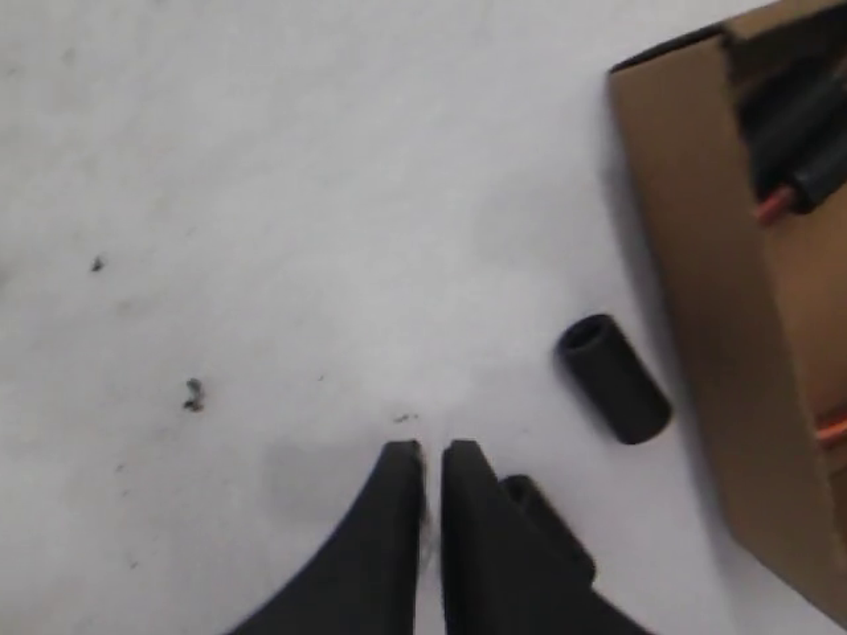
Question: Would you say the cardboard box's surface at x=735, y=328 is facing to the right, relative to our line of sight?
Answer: No

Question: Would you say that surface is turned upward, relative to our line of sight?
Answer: No

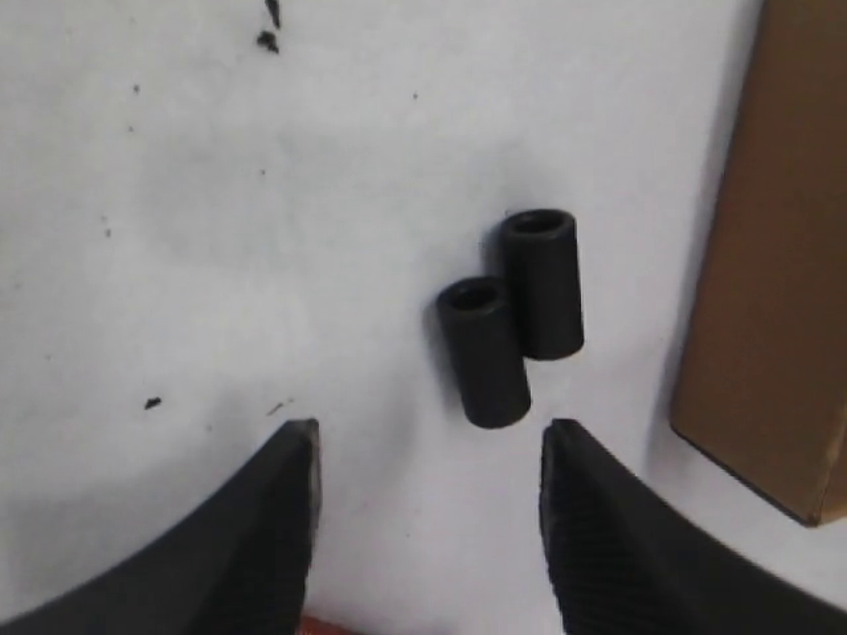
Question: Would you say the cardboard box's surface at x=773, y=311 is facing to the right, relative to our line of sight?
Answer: No

